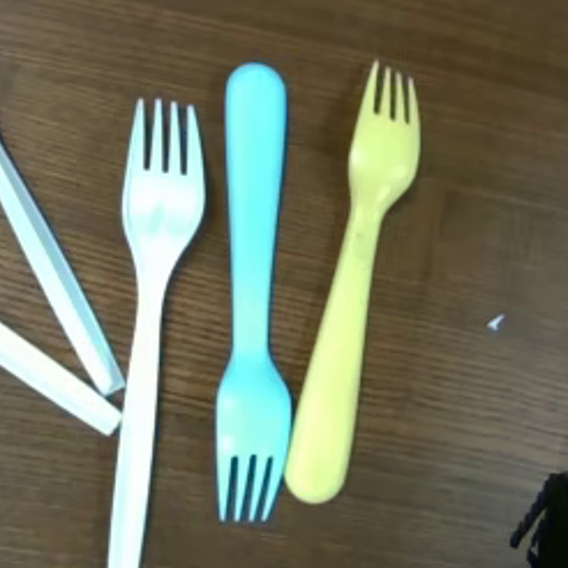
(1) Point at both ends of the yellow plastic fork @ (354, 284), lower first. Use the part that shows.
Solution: (307, 502) and (400, 66)
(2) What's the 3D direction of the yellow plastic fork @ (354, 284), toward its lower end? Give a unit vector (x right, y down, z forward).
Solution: x=-0.22, y=0.97, z=-0.12
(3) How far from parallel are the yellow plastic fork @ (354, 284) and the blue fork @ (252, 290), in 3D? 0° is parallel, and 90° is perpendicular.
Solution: 13°
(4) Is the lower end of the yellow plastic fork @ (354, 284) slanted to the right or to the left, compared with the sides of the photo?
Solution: left
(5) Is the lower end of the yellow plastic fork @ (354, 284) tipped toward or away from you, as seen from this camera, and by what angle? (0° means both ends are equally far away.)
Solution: 8° toward
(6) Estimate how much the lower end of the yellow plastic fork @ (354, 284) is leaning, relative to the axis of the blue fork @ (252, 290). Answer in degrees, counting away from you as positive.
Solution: -1
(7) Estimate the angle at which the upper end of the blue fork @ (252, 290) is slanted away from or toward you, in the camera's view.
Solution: 7° away
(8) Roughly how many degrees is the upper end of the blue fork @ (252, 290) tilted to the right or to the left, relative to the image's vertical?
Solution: 0°
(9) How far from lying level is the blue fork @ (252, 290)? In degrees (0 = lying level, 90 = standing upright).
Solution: 1°
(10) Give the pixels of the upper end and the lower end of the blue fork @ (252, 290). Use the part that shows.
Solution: (253, 65) and (251, 521)
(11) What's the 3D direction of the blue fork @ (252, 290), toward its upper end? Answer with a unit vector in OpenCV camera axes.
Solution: x=0.00, y=-0.99, z=0.12
